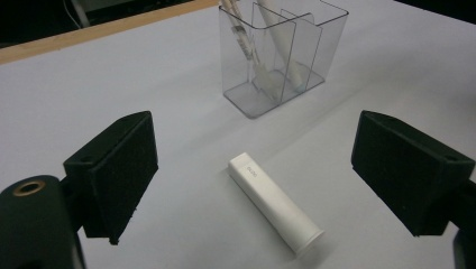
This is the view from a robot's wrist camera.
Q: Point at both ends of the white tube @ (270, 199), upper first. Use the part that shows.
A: (233, 157) and (310, 245)
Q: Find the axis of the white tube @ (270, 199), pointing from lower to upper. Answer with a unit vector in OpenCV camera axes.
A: (-0.58, -0.60, 0.56)
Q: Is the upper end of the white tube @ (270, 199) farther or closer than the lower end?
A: farther
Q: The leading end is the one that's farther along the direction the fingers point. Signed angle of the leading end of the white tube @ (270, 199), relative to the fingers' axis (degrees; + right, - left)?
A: -39
